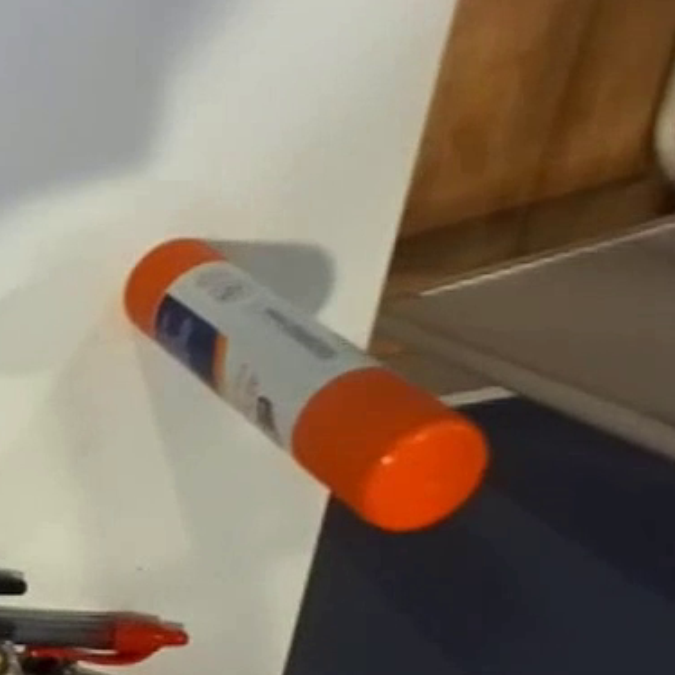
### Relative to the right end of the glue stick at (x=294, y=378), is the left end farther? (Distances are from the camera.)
yes

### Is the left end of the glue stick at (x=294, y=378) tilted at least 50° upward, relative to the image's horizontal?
no

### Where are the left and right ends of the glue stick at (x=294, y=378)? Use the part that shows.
(x=143, y=257) and (x=457, y=509)

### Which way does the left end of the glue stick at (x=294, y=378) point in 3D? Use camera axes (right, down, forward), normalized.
x=-0.55, y=-0.46, z=0.70

